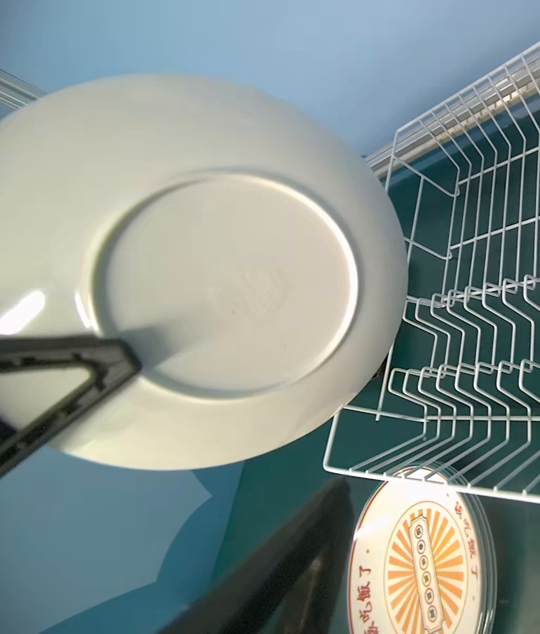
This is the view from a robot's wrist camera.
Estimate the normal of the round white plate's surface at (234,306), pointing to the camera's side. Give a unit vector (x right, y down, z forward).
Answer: (0.09, 0.20, -0.98)
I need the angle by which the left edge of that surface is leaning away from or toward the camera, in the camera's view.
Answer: 1° toward.
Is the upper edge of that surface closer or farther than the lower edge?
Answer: Closer.
